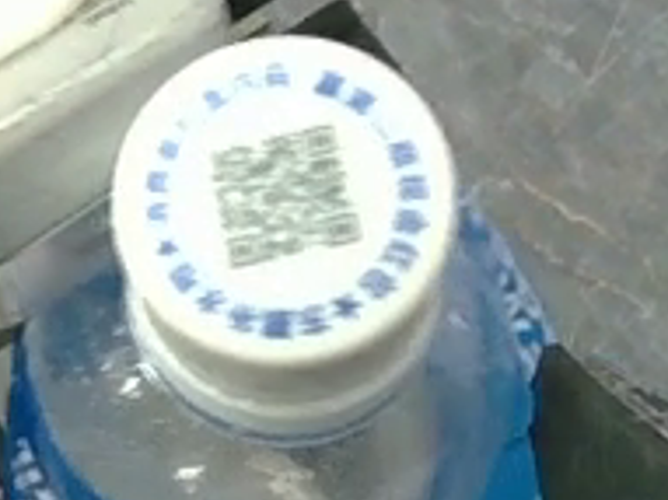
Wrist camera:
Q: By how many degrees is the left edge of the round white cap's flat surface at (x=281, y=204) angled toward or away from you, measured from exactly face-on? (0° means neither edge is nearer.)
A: 3 deg away from me
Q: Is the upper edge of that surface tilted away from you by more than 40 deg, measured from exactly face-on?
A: no
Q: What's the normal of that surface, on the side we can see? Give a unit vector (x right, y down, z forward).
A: [-0.01, -0.30, -0.95]
